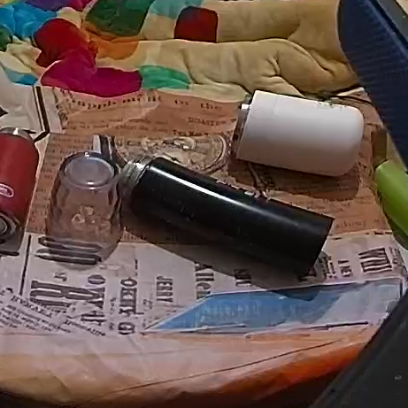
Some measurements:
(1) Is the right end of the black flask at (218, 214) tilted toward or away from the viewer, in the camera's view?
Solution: toward
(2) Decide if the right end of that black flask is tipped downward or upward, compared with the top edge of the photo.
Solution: down
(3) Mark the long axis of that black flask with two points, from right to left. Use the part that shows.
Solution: (325, 250) and (115, 169)
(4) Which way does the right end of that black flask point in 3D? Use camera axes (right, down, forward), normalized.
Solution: x=0.89, y=0.42, z=-0.17
